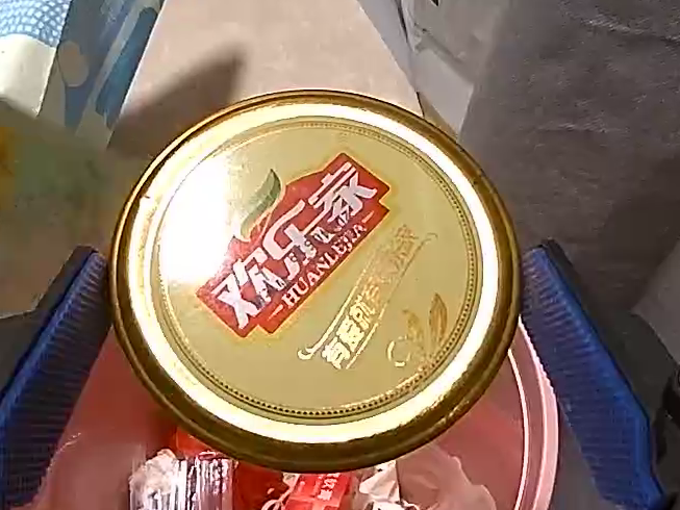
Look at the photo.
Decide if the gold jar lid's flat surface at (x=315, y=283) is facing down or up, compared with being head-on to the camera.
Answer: Up
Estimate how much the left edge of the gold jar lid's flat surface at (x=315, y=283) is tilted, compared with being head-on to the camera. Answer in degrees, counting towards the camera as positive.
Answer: 1
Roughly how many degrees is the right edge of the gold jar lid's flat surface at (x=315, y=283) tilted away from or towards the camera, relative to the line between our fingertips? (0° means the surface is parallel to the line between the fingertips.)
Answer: Away by 1°
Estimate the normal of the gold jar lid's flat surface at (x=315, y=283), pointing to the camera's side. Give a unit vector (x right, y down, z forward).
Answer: [0.06, -0.34, -0.94]
